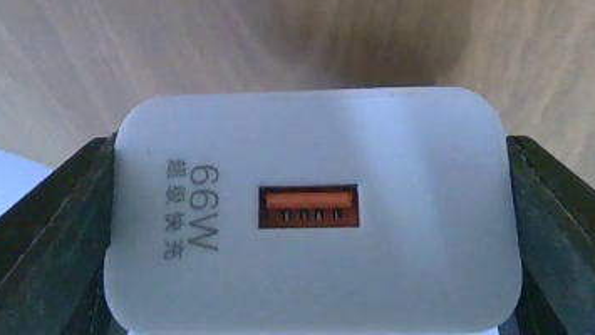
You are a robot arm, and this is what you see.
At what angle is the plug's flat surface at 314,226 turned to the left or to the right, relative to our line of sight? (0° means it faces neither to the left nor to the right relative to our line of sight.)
4 deg left
